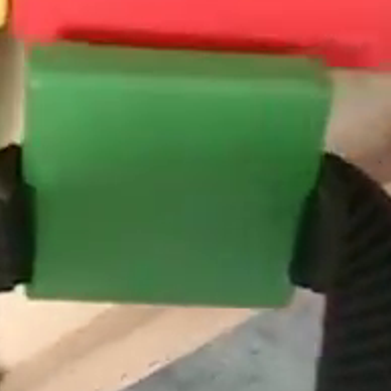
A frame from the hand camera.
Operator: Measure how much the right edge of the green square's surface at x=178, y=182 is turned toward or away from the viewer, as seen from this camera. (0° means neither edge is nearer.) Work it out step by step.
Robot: Normal (right, down, forward): (0.06, 0.59, -0.80)
Result: away by 3 degrees
